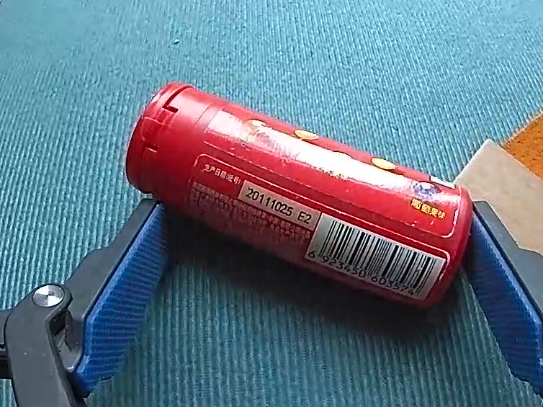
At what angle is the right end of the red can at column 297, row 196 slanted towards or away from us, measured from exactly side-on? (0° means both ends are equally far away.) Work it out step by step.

Ends: right column 462, row 255; left column 136, row 125
Axis, left to right (right, down, forward): [0.91, 0.38, -0.14]
Result: towards us by 6 deg

